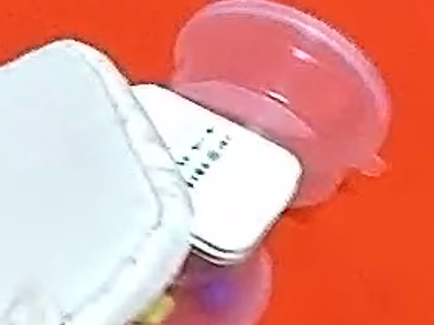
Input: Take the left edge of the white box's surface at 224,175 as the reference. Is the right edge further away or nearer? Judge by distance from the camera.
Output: Further away
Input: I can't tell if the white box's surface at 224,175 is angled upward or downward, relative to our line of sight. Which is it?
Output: Up
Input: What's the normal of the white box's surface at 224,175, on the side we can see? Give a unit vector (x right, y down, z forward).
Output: (0.24, -0.69, -0.68)
